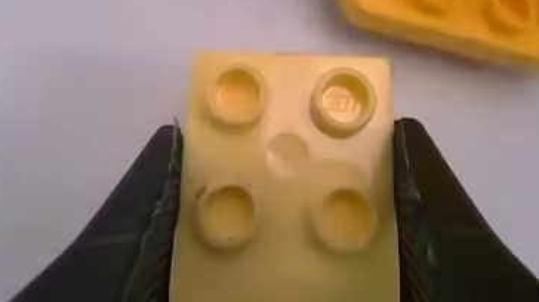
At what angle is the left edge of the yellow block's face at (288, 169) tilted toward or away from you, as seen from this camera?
2° toward.
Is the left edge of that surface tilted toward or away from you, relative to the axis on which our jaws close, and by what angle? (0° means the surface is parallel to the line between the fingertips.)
0°.
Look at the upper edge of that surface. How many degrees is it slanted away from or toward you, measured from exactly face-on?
1° away.
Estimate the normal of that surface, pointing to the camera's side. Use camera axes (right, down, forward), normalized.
x=0.00, y=-0.05, z=-1.00
